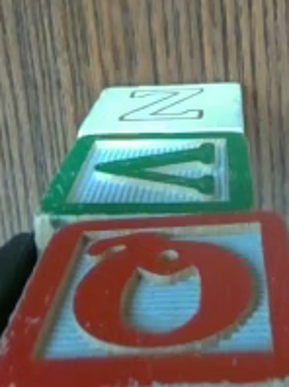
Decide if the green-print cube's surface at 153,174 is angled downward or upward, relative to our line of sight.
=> Upward.
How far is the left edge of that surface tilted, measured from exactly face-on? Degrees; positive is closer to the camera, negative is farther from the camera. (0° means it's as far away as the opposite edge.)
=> -6
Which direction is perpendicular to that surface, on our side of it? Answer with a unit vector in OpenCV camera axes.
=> [-0.05, -0.90, -0.44]
